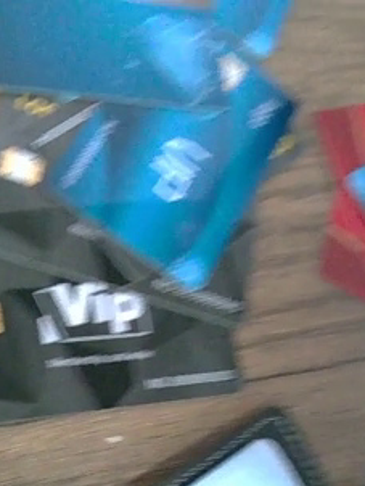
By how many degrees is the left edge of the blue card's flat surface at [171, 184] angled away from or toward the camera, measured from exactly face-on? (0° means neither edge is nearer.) 25° toward
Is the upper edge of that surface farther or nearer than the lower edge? Farther
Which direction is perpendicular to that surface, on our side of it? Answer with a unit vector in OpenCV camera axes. x=0.40, y=-0.40, z=-0.83
